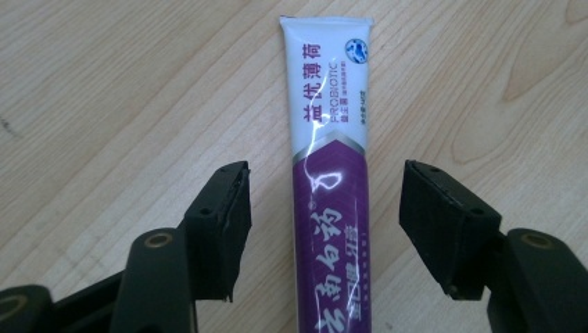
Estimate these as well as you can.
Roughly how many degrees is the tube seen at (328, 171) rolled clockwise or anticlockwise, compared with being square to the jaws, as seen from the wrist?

0°

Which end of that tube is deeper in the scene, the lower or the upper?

upper

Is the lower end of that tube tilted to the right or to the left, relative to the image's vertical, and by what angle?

right by 2°

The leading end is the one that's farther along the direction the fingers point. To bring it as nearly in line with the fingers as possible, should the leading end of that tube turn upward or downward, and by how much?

turn it down by 62°

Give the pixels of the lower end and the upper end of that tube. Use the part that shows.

(332, 332) and (324, 13)

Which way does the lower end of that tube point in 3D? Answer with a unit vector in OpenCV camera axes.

x=0.01, y=0.98, z=-0.18

